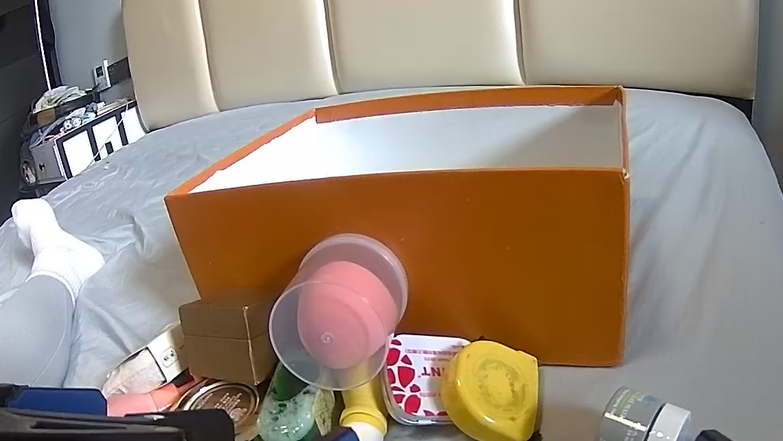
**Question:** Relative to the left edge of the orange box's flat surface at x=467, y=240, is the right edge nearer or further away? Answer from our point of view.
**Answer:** Nearer

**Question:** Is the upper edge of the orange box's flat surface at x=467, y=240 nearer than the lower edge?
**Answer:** Yes

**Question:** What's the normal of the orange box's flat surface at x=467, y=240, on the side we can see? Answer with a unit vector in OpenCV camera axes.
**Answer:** x=-0.38, y=0.45, z=-0.81

